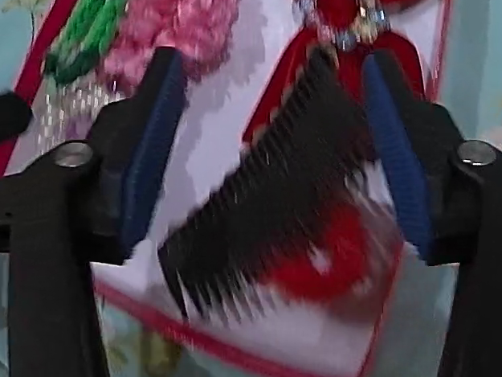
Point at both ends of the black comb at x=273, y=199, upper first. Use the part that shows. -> x=366, y=81 and x=173, y=308
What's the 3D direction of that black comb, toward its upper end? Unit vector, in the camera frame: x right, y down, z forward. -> x=0.51, y=-0.67, z=-0.54
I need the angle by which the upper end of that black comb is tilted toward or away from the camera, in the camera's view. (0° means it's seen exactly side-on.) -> toward by 36°
